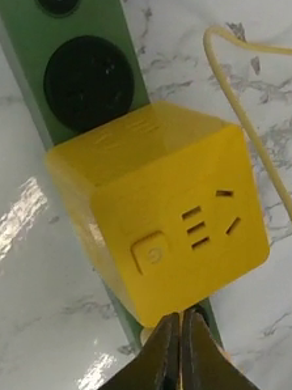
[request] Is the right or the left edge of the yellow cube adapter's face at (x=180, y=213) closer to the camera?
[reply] the left edge
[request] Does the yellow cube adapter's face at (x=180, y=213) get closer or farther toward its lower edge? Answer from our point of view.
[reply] farther
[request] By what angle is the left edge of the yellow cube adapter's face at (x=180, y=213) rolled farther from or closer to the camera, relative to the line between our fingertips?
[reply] closer to the camera by 28 degrees
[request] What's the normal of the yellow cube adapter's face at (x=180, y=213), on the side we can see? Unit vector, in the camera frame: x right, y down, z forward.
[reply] (0.41, 0.29, -0.86)
